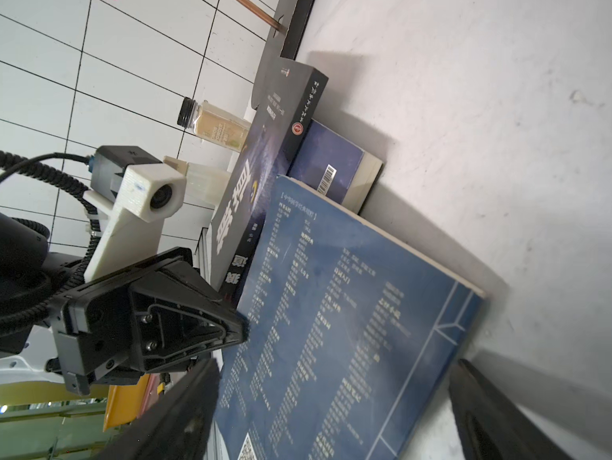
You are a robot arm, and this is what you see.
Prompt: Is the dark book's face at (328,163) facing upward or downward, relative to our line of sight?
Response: Up.

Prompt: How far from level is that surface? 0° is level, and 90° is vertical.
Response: 8 degrees.

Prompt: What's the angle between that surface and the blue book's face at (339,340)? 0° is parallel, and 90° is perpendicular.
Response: 2 degrees.

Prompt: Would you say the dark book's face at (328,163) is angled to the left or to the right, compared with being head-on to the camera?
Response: Left.

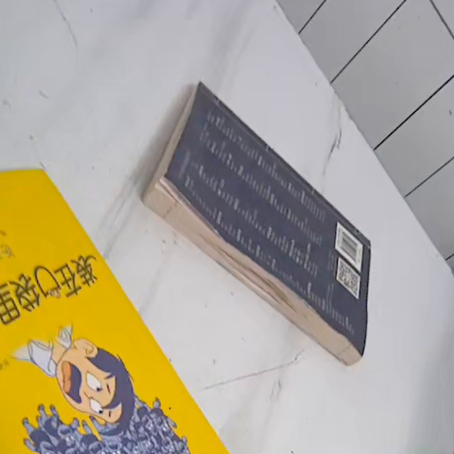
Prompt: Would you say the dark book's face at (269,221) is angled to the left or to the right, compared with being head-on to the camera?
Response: Right.

